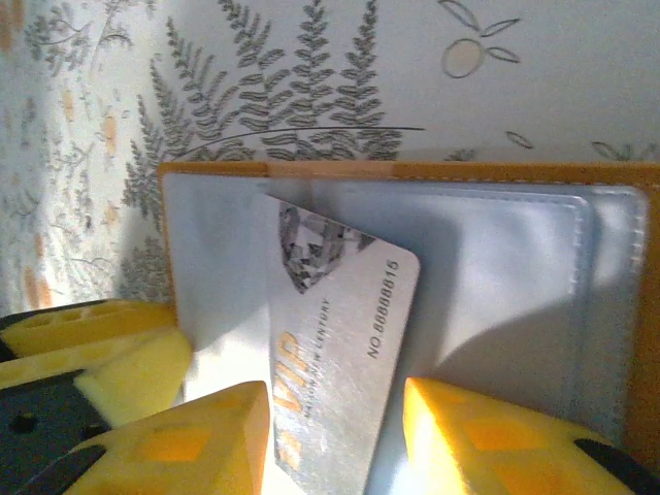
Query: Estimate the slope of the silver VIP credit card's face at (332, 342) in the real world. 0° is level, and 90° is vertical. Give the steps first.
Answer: Normal (right, down, forward): (-0.65, 0.15, -0.75)
Up: (-0.65, 0.13, -0.75)
Result: 1 deg.
